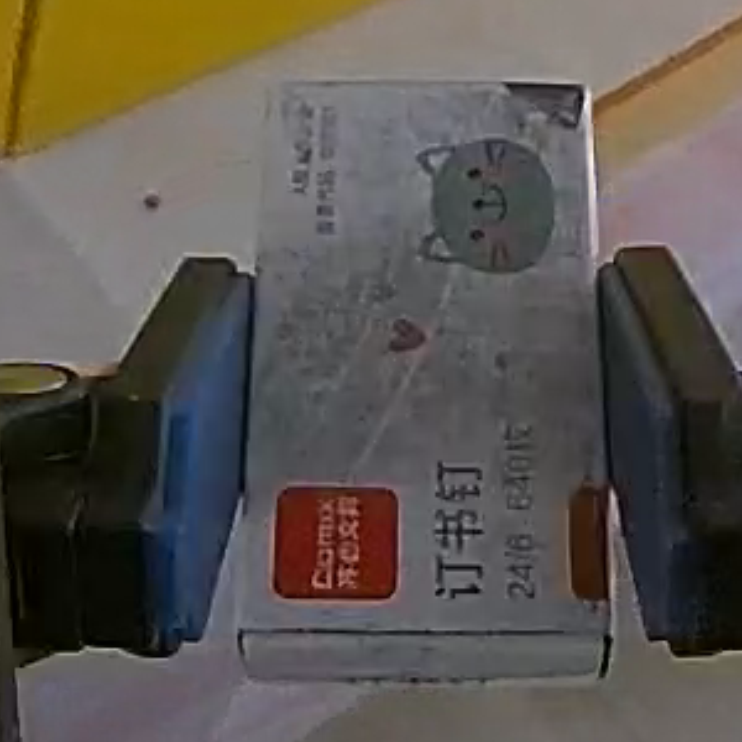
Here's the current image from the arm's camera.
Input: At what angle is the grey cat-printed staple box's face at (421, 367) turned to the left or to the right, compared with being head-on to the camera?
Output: right by 1 degree
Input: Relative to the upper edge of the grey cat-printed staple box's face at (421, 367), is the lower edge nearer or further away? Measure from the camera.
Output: nearer
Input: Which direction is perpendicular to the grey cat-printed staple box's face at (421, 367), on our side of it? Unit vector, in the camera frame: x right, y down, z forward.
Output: (-0.01, -0.44, -0.90)
